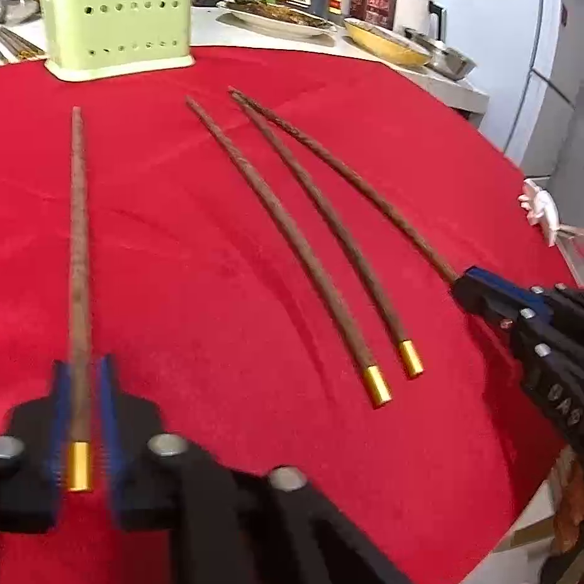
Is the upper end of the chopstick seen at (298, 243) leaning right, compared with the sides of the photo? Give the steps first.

Ends: upper (186, 97); lower (383, 405)
Result: No.

